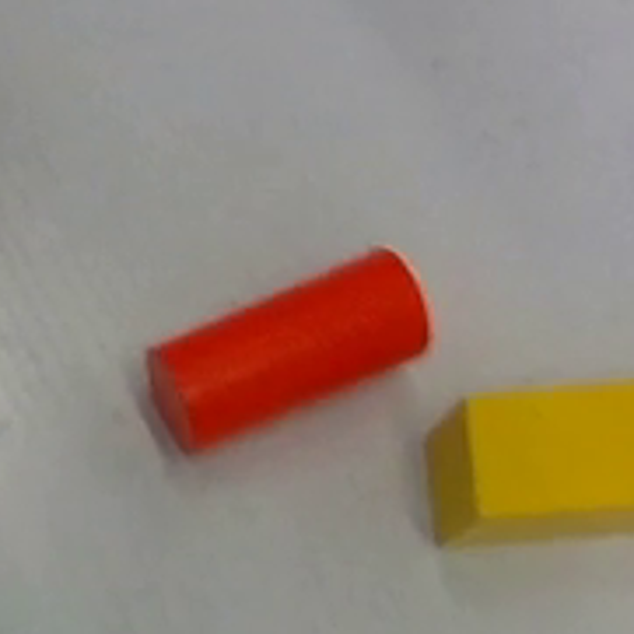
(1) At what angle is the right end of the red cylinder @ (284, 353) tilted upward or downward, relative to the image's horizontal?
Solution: 23° up
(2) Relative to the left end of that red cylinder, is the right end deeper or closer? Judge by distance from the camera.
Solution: deeper
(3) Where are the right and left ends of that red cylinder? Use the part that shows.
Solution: (420, 294) and (158, 408)
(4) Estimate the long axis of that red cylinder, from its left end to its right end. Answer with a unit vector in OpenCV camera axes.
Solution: (0.88, -0.37, 0.31)
